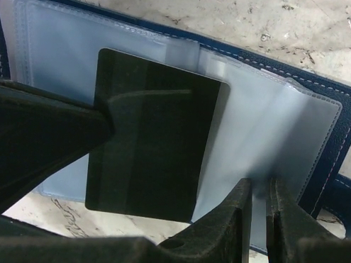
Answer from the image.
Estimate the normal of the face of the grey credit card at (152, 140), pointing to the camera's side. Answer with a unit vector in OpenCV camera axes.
(-0.19, 0.44, -0.88)
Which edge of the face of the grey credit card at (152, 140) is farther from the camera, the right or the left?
Left
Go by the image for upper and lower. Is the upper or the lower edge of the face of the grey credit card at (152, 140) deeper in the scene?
Lower
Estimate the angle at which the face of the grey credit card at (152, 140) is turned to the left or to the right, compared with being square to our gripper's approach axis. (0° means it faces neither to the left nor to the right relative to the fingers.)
Right by 4°
